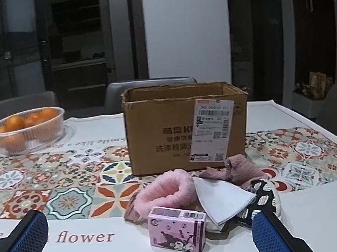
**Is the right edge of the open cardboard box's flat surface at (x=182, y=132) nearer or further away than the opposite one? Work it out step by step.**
Normal (right, down, forward): [0.10, 0.34, -0.94]
Result: further away

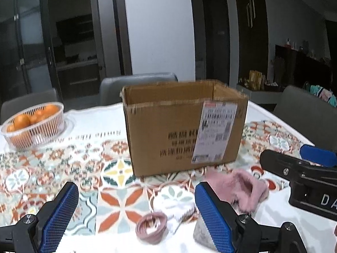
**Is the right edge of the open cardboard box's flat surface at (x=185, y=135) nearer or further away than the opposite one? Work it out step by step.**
Normal (right, down, forward): [0.24, 0.44, -0.86]
Result: further away

